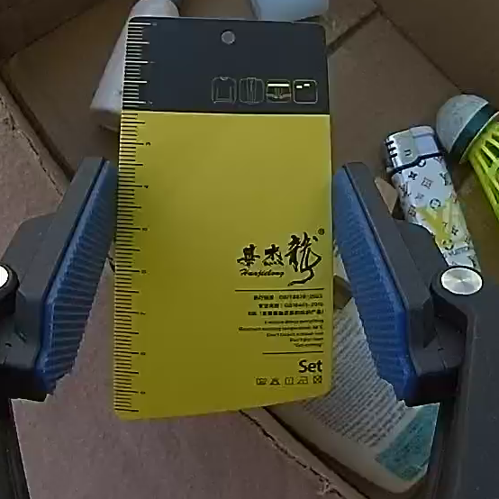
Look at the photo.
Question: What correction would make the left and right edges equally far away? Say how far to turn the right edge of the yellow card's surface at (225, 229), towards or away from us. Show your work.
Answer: Normal (right, down, forward): [0.07, 0.03, -1.00]
Result: Turn it 2° towards us

